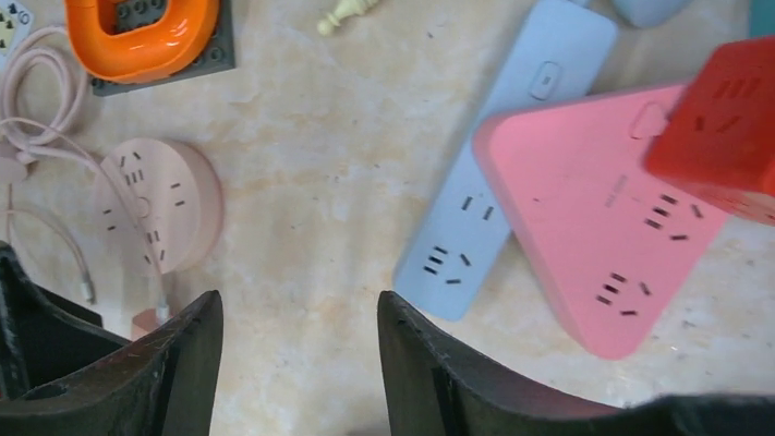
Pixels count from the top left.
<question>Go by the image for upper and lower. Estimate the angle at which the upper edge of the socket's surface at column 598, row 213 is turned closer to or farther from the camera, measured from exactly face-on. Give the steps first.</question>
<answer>Normal (right, down, forward): [0.05, 0.21, -0.98]
Result: Closer by 13 deg.</answer>
